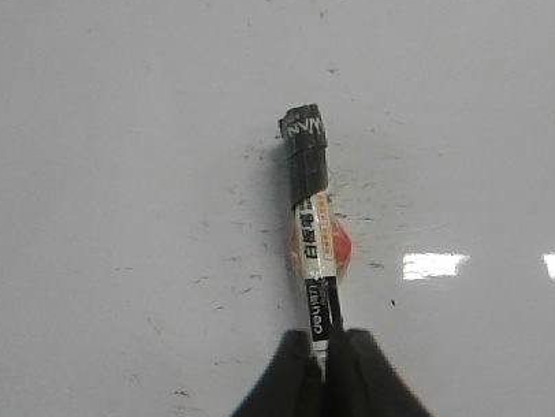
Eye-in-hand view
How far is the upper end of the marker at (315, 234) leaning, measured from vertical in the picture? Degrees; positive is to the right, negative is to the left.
-6
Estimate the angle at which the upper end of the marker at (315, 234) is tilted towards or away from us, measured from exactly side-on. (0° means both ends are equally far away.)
Away by 6 degrees.
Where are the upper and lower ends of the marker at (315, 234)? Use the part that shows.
(301, 105) and (329, 363)
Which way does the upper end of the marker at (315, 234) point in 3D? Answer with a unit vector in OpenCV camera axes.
x=-0.10, y=-0.98, z=0.15
